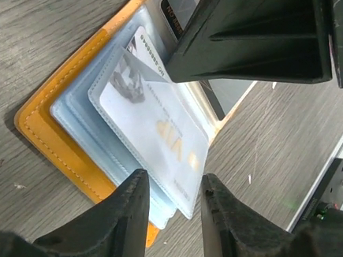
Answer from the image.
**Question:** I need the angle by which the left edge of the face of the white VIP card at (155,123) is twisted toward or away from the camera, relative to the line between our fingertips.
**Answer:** 55 deg toward the camera

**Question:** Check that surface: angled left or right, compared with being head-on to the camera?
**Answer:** Right

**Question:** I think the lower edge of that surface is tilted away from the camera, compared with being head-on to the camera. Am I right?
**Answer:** No

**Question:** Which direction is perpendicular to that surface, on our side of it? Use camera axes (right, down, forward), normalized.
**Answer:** x=0.80, y=-0.08, z=-0.59

